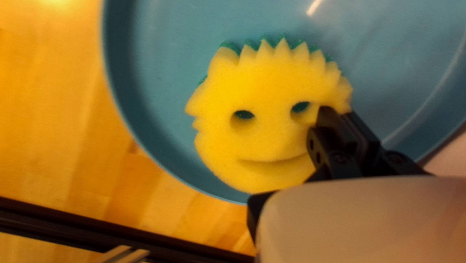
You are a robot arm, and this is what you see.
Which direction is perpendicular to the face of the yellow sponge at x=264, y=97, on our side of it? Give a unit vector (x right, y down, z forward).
x=-0.04, y=0.48, z=-0.88
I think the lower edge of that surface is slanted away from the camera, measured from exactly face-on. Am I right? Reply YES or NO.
YES
